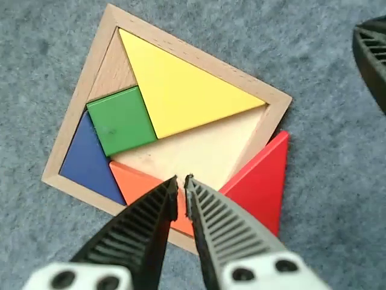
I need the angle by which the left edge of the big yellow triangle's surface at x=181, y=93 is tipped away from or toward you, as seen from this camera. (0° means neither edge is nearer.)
Away by 6°
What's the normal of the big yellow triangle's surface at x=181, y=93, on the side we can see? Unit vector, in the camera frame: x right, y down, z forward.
x=-0.07, y=0.20, z=-0.98
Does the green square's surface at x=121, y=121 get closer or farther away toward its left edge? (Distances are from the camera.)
Farther away
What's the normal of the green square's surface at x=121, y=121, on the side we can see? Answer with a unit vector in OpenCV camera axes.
x=-0.10, y=0.22, z=-0.97
